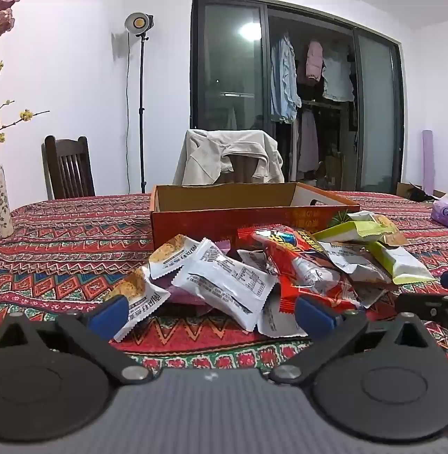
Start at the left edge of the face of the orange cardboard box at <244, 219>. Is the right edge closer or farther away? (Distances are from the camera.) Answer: Farther away
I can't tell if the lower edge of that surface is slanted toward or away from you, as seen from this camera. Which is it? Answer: Away
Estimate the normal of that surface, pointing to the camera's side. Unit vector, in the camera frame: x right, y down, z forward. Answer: [0.22, 0.38, -0.90]
